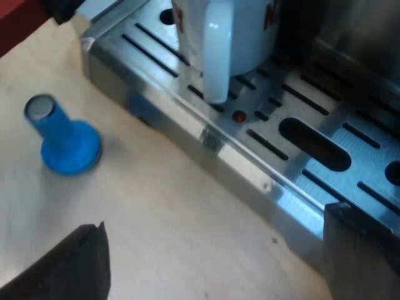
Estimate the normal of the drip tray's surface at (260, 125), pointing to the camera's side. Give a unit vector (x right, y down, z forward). x=-0.08, y=-0.44, z=-0.89
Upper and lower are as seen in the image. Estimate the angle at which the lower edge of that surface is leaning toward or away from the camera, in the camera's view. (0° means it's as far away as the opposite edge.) toward the camera by 30°
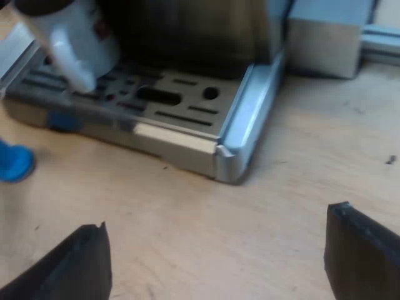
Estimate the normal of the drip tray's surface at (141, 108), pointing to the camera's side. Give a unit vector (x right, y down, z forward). x=-0.18, y=-0.53, z=-0.83
